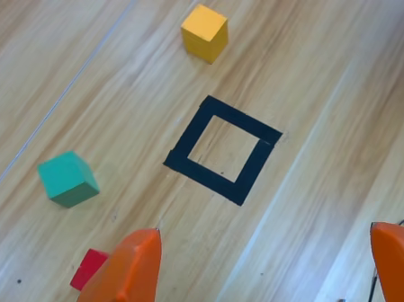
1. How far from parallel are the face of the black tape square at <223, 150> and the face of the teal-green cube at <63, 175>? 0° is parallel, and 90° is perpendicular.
0°
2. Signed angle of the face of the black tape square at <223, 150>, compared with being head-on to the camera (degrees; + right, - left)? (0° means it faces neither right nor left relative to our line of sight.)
-3
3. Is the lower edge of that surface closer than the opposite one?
Yes
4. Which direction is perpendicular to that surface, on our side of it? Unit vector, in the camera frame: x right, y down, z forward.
x=-0.10, y=-0.40, z=-0.91
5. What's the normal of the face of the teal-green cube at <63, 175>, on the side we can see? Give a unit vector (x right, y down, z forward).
x=-0.11, y=-0.40, z=-0.91
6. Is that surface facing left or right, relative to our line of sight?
Left
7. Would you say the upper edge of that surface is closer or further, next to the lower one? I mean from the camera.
Further
